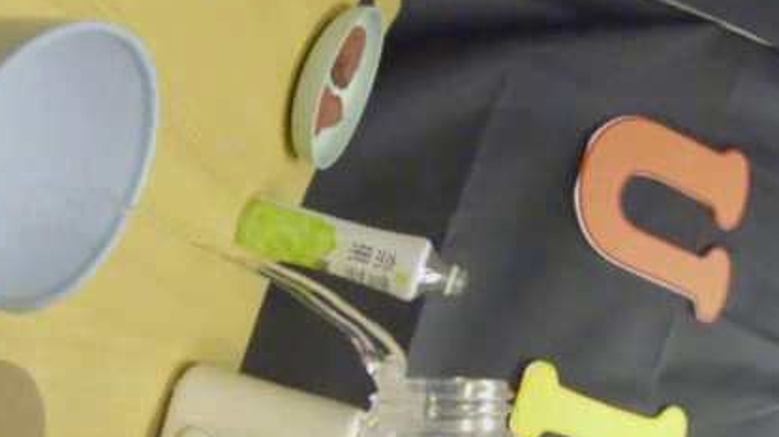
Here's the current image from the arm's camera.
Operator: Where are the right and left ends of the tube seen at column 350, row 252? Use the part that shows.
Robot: column 462, row 286 and column 237, row 222
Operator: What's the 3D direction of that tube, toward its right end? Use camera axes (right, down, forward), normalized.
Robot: (0.94, 0.32, -0.12)
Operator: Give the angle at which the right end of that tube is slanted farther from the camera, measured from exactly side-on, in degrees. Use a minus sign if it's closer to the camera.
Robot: -10
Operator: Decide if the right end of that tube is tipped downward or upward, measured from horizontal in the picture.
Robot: Downward.
